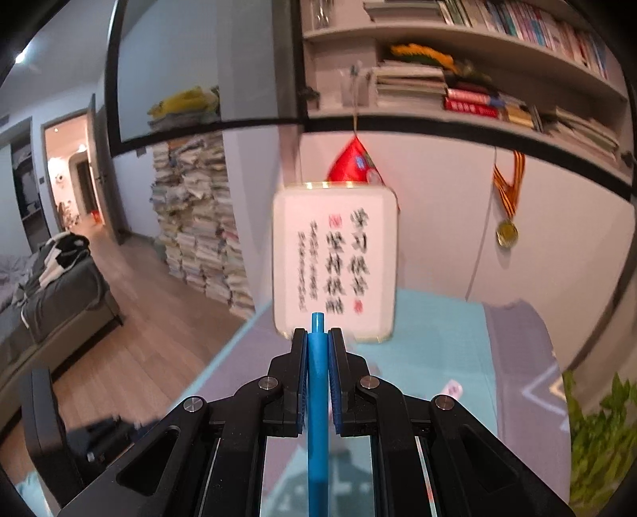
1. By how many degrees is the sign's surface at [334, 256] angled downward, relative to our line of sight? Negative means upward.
3
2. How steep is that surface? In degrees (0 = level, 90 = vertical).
64 degrees
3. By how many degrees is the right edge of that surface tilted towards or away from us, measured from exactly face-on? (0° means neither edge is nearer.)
4 degrees towards
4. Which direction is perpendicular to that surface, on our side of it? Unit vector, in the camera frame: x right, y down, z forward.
x=-0.14, y=0.06, z=-0.99
